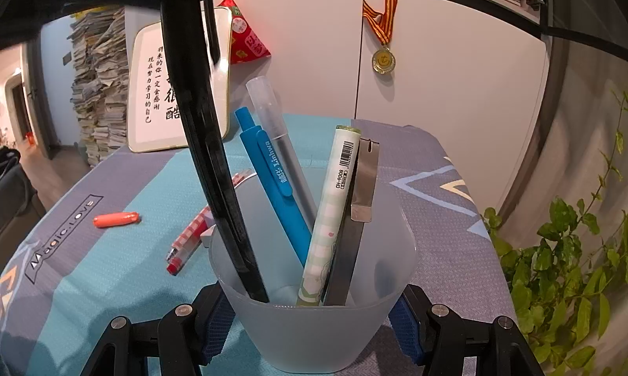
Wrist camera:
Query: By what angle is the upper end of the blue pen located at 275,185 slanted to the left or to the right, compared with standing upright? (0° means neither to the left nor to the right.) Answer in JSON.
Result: {"direction": "left", "degrees": 22}
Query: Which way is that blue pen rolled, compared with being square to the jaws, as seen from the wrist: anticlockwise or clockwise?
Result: Anticlockwise.
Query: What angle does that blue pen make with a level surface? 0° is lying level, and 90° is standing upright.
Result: 56 degrees.
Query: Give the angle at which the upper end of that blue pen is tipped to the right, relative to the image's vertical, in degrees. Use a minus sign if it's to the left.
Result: -24
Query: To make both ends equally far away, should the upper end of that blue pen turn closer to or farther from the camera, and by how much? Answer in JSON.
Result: {"turn": "farther", "degrees": 6}
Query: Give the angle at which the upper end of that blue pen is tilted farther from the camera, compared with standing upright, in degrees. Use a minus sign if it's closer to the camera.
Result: 29
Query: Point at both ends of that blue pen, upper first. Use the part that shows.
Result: 242,107 and 311,262
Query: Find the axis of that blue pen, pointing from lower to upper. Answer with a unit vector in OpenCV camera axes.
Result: (-0.38, -0.91, -0.17)
